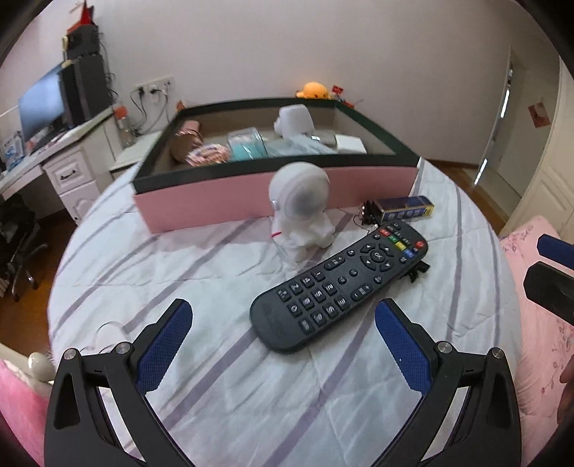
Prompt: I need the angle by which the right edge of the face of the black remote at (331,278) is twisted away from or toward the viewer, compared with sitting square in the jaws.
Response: 5° toward

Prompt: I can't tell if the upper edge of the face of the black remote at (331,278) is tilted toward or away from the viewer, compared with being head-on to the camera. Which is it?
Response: Away

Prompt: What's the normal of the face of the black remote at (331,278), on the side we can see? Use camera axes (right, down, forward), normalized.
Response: [-0.05, -0.68, -0.73]

